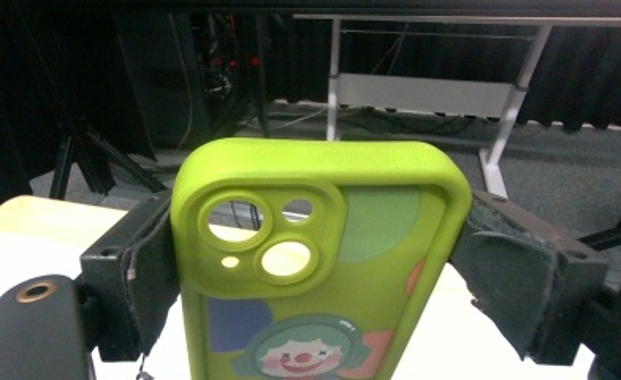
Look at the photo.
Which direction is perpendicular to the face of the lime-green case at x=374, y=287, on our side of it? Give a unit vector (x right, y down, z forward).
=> (0.19, 0.50, -0.84)
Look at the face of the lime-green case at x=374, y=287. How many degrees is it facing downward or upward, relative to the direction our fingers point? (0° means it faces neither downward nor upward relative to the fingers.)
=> 12° downward
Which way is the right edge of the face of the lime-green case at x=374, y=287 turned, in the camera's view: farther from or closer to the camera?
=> farther from the camera
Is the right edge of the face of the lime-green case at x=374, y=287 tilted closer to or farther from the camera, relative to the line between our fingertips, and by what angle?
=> 7° farther from the camera
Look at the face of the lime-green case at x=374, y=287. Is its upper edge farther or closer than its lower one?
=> closer
